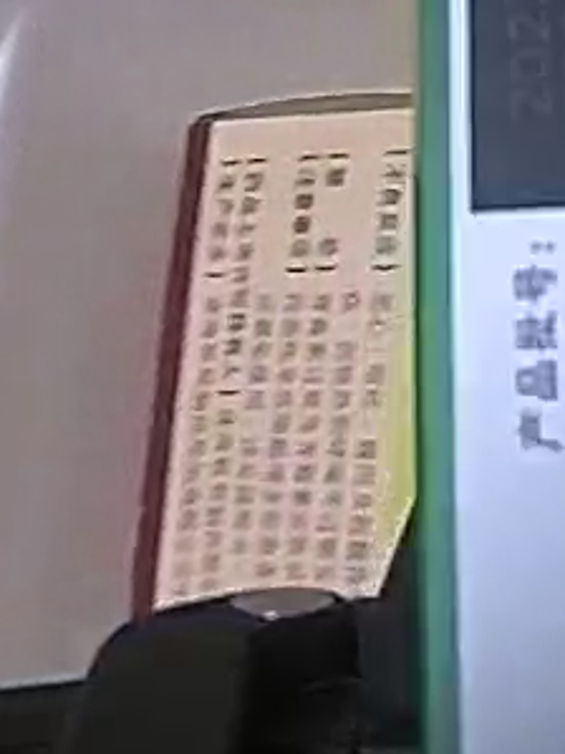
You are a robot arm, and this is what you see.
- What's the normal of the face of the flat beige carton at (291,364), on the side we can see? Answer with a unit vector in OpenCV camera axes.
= x=-0.53, y=-0.22, z=-0.82
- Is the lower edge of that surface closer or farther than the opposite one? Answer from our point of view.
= closer
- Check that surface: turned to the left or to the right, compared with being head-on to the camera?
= to the left
